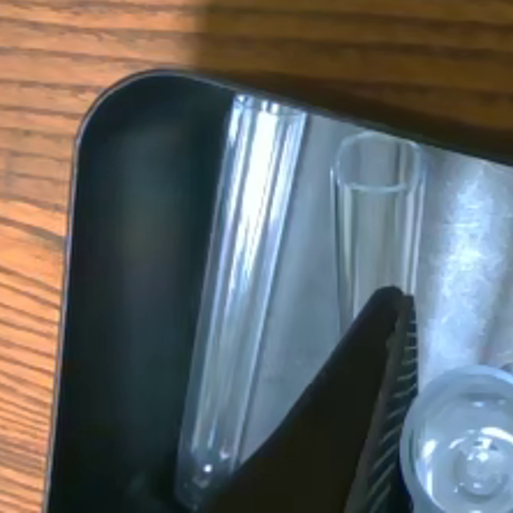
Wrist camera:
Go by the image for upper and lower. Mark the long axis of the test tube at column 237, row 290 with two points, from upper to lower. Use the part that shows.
column 268, row 98 and column 202, row 509
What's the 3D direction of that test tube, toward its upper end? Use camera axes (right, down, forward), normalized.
(0.12, -0.90, -0.42)
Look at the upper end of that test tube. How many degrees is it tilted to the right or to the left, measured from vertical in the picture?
9° right
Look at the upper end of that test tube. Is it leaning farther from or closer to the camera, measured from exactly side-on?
Closer
